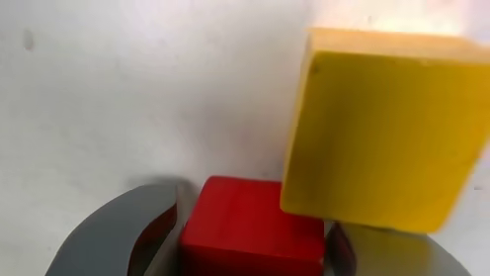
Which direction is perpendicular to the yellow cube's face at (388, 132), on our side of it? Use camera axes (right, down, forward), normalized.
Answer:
[-0.12, 0.25, -0.96]
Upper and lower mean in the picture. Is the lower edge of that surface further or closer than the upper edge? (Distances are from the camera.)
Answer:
Further.
